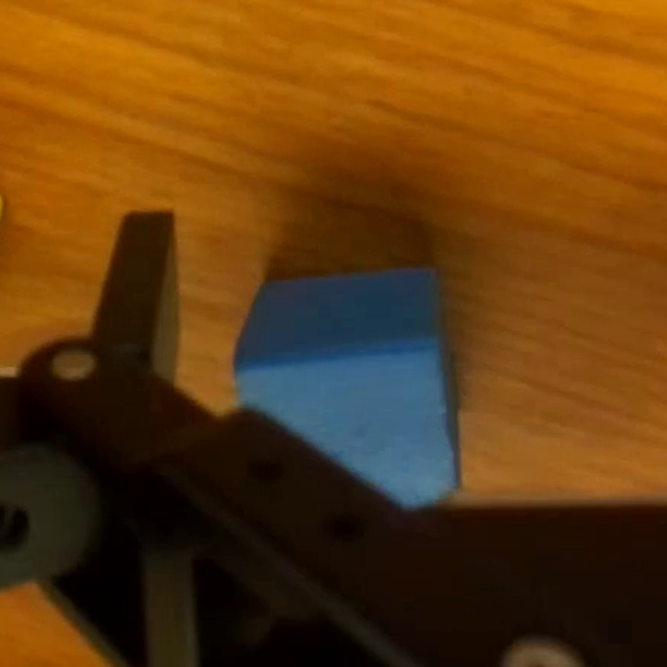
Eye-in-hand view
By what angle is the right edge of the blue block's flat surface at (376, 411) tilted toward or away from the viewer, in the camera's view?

toward by 2°

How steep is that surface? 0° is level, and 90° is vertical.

3°

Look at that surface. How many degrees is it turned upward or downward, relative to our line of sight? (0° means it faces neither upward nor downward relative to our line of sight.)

down by 30°

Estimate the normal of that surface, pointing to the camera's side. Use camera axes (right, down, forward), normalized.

[-0.06, 0.44, -0.89]

